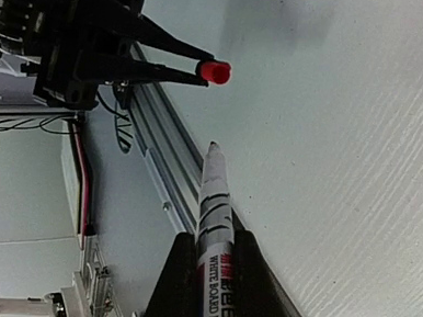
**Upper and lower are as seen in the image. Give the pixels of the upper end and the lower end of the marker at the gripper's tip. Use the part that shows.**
(215, 142) and (214, 316)

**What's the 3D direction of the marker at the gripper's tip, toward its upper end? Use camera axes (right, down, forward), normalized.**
x=0.01, y=-0.47, z=0.88

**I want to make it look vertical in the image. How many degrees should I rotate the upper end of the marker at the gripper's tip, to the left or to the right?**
0°

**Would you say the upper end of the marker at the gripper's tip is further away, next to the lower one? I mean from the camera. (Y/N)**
Y

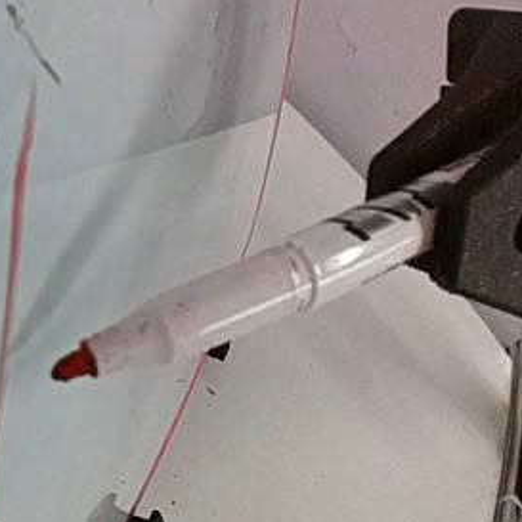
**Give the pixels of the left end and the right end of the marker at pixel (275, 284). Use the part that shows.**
(53, 378) and (491, 175)

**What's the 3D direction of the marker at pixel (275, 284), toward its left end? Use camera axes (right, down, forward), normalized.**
x=-0.80, y=0.34, z=-0.49

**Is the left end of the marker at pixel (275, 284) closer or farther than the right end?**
closer

